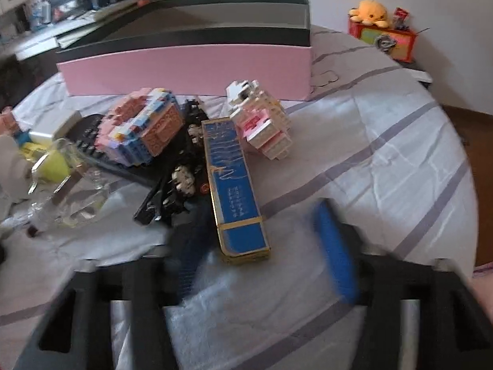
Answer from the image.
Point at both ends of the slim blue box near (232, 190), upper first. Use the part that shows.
(216, 118) and (250, 261)
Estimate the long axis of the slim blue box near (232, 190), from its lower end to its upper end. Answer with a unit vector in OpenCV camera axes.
(-0.23, -0.83, 0.51)
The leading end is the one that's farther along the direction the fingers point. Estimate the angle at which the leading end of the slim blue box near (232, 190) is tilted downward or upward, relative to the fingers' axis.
Upward by 35°
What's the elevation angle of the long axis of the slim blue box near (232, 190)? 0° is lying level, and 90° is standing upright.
8°
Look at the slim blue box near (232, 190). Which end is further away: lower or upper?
The upper end
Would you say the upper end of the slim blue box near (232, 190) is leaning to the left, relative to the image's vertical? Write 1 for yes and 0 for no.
1
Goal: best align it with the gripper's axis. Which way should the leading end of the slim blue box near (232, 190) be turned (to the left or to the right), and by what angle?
Turn it to the right by 18°
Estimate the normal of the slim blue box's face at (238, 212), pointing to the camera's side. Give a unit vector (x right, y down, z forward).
(-0.04, -0.48, -0.87)
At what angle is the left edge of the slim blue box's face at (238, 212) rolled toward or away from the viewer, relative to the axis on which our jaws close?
Toward the viewer by 1°
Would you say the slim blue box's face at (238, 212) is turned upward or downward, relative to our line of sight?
Upward
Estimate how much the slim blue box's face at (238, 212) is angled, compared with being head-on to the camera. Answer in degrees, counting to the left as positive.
4
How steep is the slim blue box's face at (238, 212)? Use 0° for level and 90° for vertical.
10°
